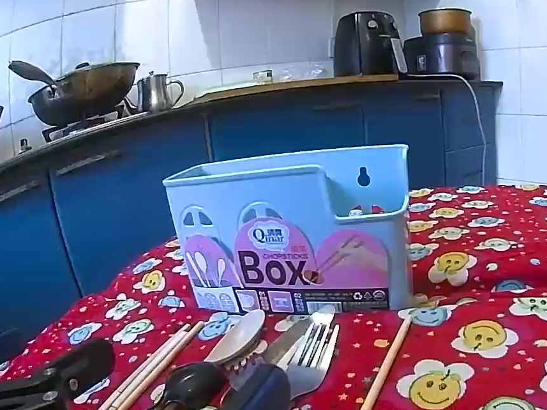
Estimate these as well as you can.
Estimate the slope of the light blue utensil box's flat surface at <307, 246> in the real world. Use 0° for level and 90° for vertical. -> 88°
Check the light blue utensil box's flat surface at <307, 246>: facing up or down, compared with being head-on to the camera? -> down
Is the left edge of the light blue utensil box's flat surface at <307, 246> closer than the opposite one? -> no
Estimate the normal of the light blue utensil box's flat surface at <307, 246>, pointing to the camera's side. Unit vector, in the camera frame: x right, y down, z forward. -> (-0.35, 0.30, -0.89)
